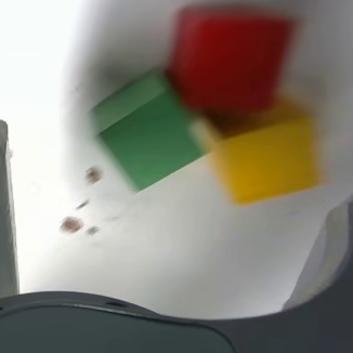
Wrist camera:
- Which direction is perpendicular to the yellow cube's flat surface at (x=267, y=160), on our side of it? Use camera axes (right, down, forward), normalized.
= [0.23, 0.51, -0.83]
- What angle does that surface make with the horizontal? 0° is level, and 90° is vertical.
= 3 degrees
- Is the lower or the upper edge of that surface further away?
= the lower edge
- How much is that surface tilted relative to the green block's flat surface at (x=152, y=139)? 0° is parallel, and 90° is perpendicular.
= 8 degrees
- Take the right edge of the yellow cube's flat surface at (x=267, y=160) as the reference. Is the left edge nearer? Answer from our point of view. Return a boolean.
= true
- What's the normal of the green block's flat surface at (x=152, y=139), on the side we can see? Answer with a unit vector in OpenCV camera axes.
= [0.20, 0.40, -0.89]
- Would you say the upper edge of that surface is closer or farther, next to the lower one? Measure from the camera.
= closer
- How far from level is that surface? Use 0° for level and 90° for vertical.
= 5 degrees
